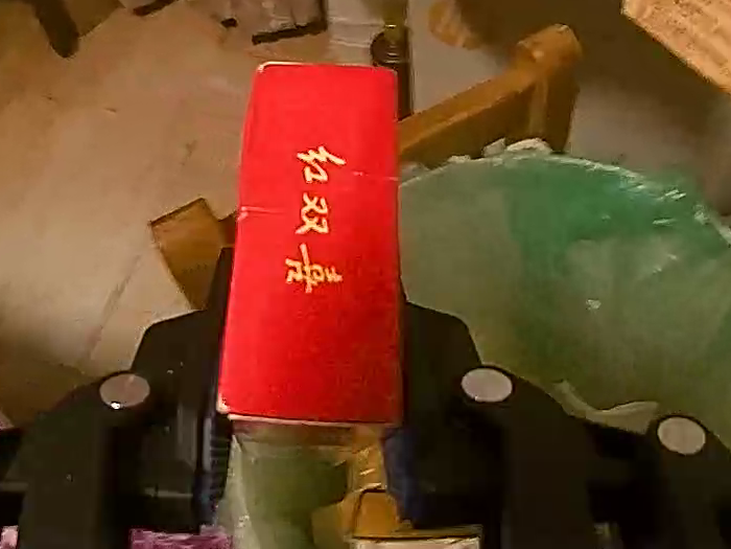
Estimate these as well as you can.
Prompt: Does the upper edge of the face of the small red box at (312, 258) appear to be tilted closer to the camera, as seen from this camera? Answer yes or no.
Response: no

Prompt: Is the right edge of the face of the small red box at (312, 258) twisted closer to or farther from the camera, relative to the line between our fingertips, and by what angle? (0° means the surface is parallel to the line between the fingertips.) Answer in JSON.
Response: {"direction": "none", "degrees": 0}

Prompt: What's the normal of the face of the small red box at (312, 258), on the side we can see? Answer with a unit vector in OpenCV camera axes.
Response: x=0.10, y=-0.35, z=-0.93

